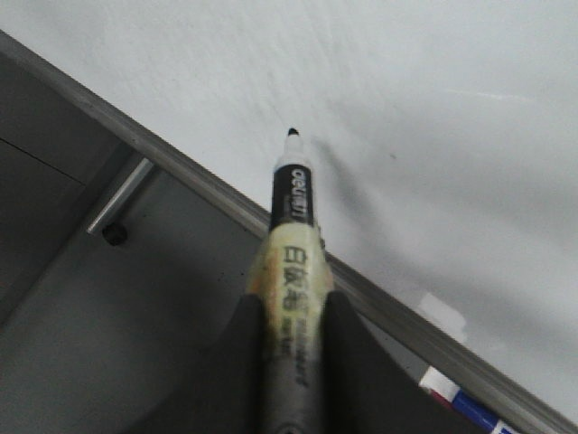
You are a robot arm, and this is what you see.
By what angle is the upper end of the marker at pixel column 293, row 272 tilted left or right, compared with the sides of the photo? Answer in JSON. {"direction": "none", "degrees": 0}
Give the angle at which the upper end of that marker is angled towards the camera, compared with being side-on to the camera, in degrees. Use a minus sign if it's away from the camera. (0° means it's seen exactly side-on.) -45
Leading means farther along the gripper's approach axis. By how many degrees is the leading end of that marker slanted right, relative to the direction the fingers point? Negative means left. 2
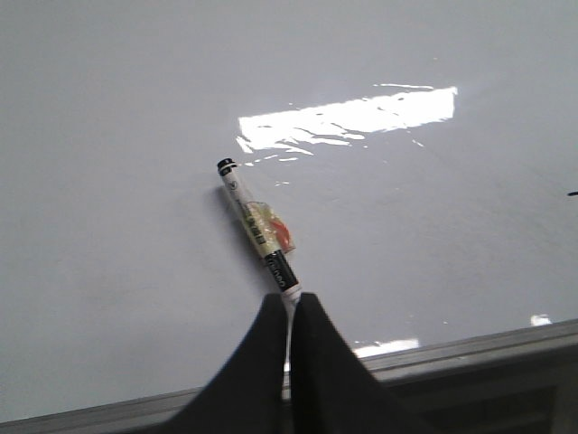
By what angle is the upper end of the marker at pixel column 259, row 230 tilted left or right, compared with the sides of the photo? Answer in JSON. {"direction": "left", "degrees": 28}
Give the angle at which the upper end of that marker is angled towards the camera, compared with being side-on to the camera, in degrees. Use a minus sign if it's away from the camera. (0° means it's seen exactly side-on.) -9
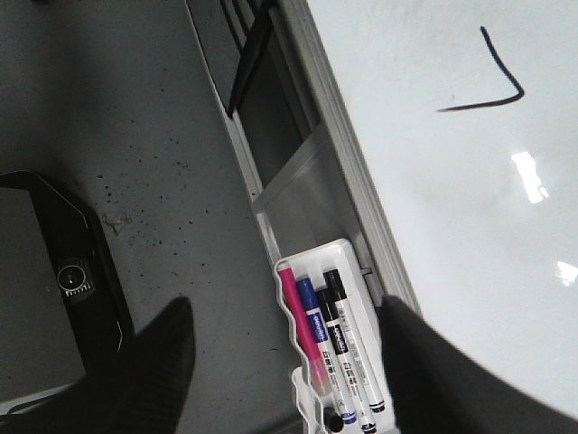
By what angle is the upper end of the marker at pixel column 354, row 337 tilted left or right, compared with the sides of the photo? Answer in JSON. {"direction": "left", "degrees": 19}
